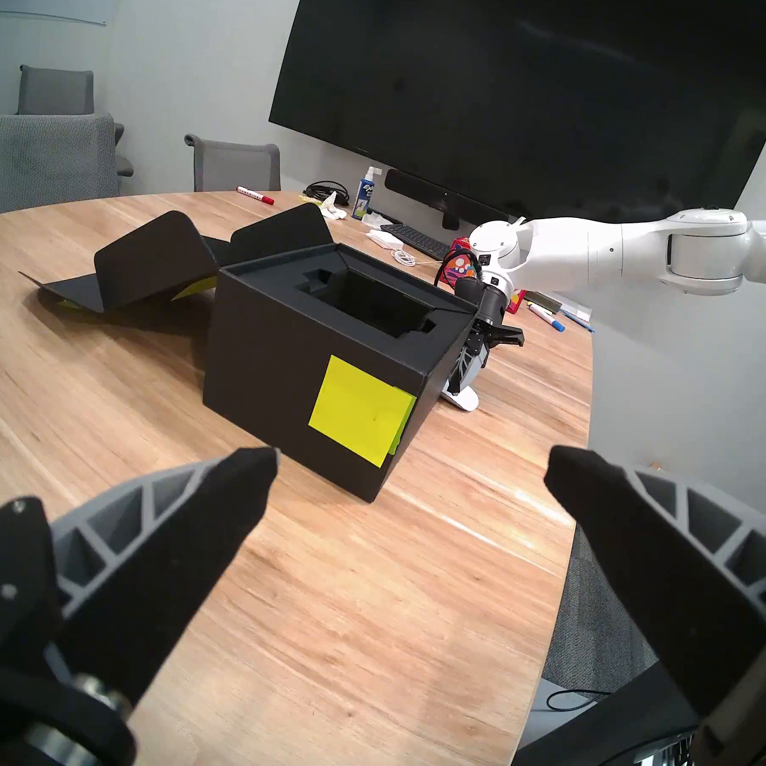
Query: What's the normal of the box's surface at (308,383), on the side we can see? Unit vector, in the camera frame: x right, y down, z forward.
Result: (-0.40, 0.40, -0.82)
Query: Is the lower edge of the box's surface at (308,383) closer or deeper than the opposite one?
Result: deeper
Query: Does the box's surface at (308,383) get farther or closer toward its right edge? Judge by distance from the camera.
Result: closer
